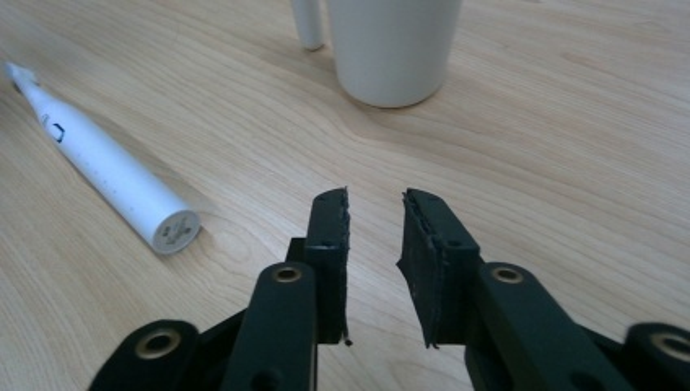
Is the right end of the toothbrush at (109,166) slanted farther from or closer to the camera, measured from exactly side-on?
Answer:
Closer to the camera.
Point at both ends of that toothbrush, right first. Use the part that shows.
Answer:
(188,243) and (3,65)
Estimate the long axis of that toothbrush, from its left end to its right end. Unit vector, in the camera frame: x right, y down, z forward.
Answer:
x=0.76, y=0.50, z=-0.41
